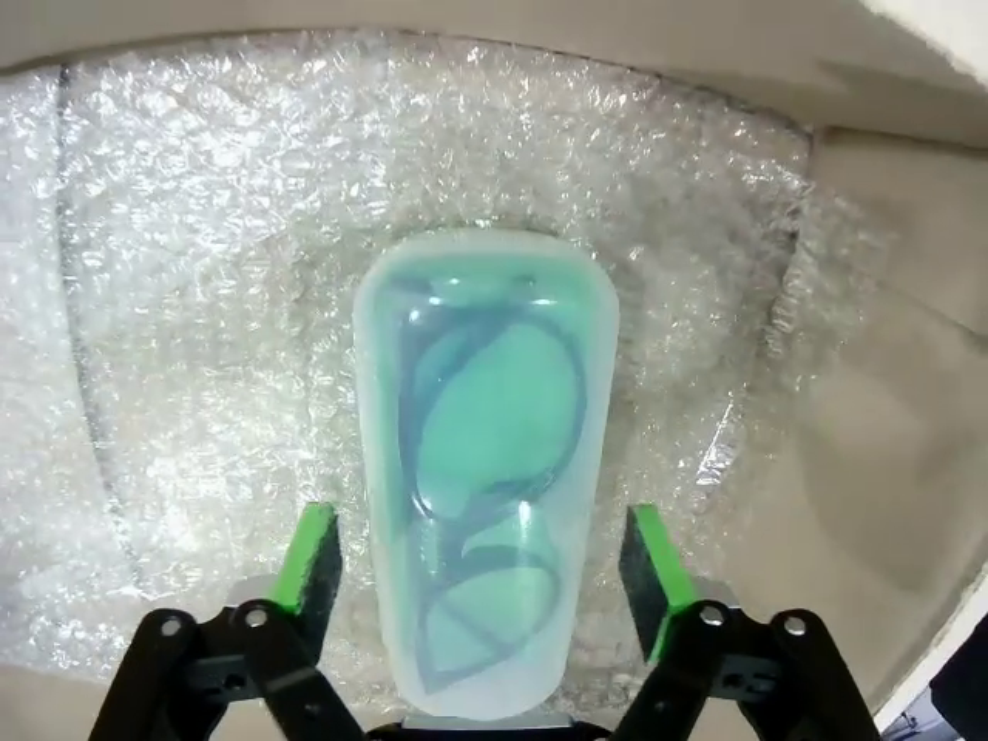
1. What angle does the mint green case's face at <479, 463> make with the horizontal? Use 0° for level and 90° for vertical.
4°
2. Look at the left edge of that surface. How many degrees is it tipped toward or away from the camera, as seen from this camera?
4° toward the camera
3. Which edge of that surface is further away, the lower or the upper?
The lower edge
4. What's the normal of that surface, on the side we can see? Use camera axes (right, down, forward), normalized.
(0.08, 0.32, -0.94)
